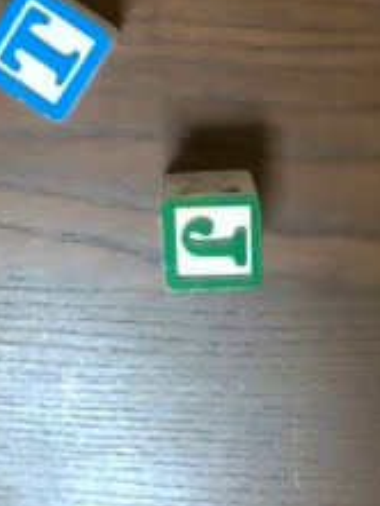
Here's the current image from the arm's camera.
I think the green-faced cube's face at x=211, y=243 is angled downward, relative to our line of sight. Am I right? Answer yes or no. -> Yes
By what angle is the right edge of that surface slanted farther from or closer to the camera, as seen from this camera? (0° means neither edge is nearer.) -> Farther by 2°
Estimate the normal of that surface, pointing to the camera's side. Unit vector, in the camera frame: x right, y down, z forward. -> (0.00, 0.32, -0.95)
